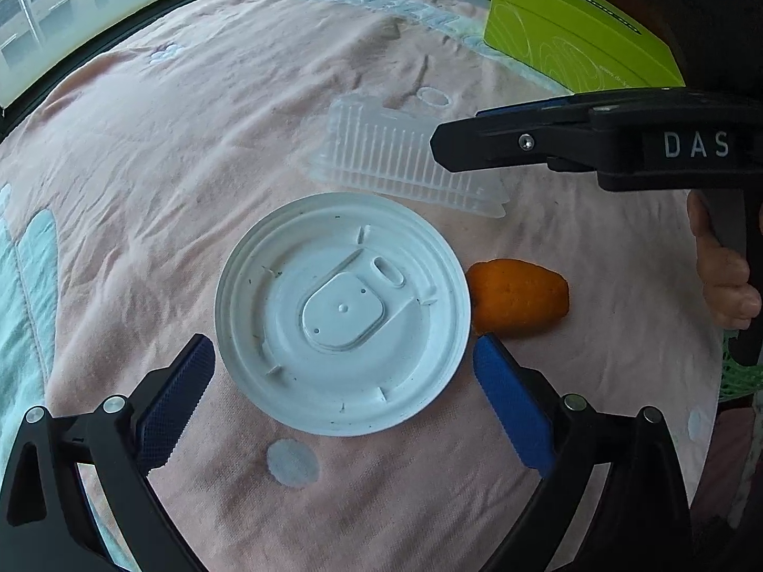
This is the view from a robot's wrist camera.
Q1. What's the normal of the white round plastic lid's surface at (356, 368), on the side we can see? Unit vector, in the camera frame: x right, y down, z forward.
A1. (0.06, -0.34, -0.94)

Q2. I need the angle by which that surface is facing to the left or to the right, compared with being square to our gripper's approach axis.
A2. 5 deg left

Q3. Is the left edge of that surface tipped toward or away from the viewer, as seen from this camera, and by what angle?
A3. 0 deg

